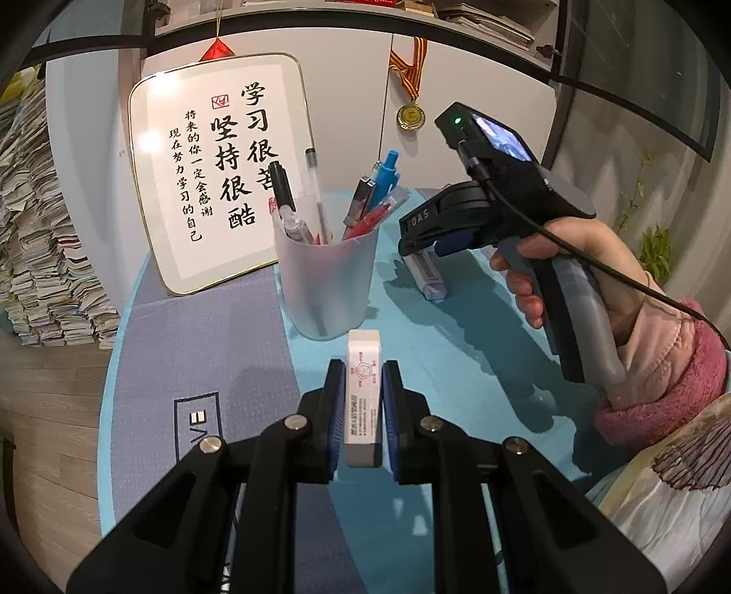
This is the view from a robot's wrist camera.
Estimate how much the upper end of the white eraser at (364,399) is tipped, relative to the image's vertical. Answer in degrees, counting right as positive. 1
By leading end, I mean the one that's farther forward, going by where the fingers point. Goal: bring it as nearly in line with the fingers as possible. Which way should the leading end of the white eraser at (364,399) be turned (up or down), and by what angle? turn it 54° down
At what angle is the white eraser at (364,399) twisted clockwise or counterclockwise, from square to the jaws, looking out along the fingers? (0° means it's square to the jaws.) 1° clockwise
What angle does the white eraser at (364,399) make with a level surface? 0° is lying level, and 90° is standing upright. 25°
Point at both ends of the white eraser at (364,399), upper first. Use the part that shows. (365,329) and (363,468)
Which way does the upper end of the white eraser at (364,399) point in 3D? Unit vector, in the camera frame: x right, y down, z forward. x=0.02, y=-0.94, z=0.35
